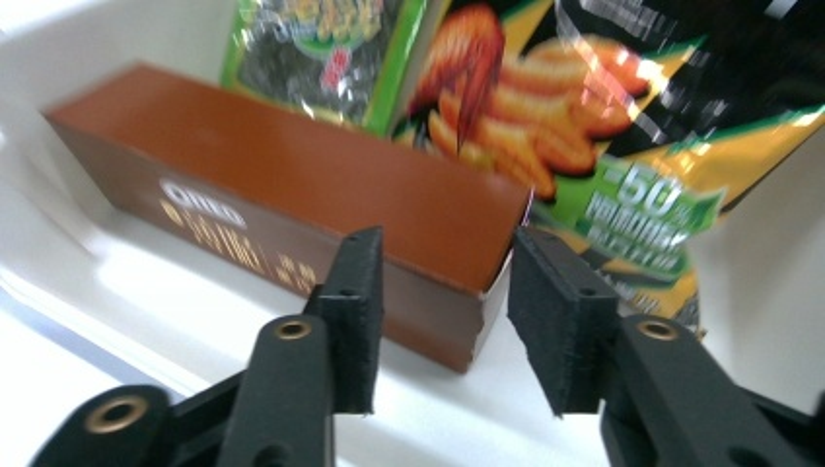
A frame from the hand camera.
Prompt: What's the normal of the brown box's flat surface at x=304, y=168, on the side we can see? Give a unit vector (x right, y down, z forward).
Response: (0.01, -0.64, -0.77)

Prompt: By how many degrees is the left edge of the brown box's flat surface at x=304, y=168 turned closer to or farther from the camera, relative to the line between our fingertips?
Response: 0°

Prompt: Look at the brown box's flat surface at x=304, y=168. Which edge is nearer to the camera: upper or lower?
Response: the lower edge

